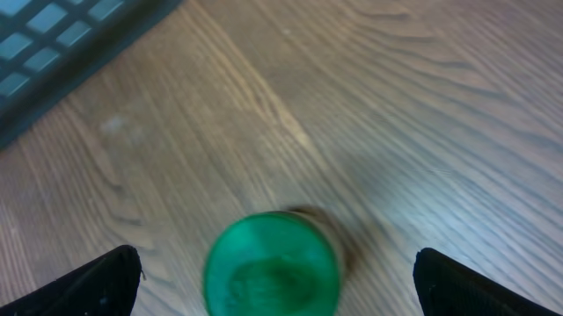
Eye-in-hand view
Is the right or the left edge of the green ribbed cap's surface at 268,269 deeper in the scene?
the left edge
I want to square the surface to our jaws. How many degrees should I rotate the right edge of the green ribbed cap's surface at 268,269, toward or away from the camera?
turn it 14° away from the camera
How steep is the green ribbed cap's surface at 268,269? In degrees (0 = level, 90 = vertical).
0°
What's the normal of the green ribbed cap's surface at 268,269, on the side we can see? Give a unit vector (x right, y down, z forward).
(-0.24, -0.19, -0.95)
